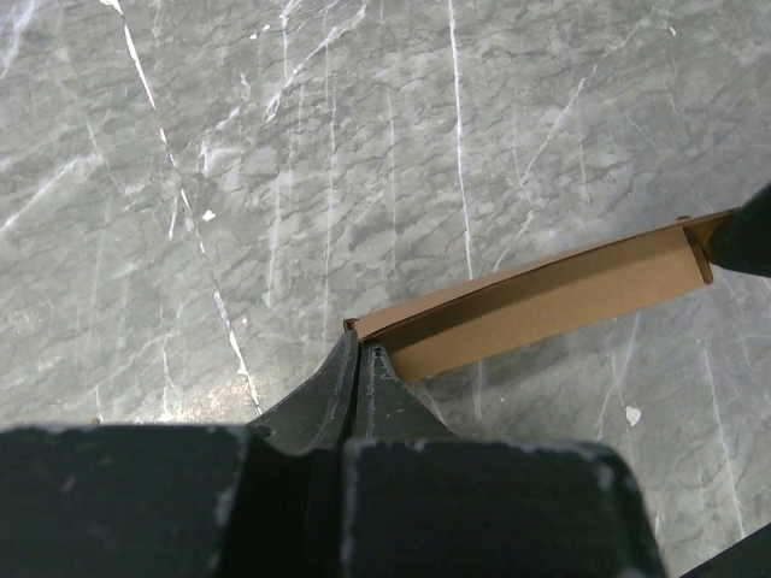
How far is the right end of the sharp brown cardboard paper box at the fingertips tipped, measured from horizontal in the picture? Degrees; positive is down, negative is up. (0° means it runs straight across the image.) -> -18
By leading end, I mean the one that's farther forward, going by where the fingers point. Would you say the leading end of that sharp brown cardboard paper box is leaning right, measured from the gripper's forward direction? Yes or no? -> Yes.
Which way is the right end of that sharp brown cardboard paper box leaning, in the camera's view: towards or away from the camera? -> Away.
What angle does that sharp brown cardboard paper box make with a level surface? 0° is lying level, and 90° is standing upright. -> 0°.
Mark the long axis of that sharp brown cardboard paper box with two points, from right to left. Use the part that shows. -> 743,237 and 356,360
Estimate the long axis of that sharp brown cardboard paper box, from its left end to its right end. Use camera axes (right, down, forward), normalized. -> x=0.94, y=-0.27, z=0.18
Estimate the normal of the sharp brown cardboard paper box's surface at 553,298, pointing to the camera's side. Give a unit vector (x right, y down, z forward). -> x=0.16, y=-0.06, z=-0.99
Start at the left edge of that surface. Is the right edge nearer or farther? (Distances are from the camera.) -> Farther.
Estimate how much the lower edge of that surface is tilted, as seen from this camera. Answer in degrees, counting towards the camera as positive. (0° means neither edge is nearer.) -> 3
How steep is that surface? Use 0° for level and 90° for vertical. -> 14°.
